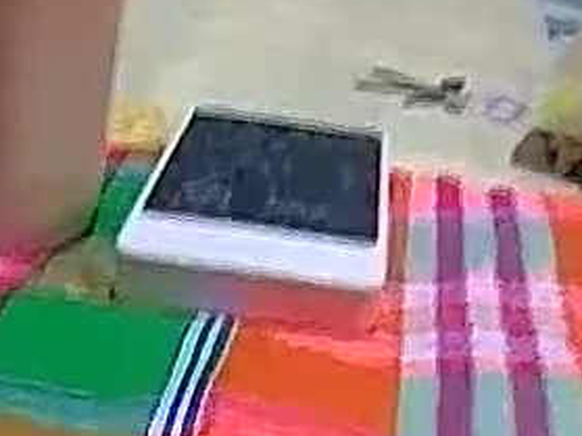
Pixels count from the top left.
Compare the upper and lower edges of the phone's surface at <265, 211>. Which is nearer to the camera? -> the lower edge
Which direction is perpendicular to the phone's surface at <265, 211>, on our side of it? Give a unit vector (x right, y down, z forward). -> x=0.13, y=-0.92, z=-0.36
